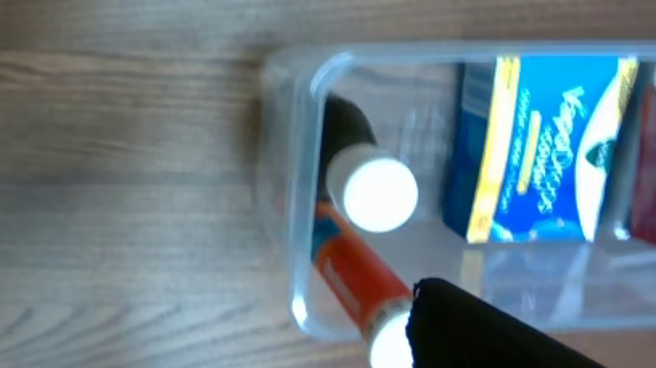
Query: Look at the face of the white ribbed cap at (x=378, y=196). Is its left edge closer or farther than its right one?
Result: Closer
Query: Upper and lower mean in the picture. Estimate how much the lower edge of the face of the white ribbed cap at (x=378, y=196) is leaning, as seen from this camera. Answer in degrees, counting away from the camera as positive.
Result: 26
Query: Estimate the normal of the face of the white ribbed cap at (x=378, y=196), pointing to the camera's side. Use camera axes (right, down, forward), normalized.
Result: [0.30, 0.39, -0.87]
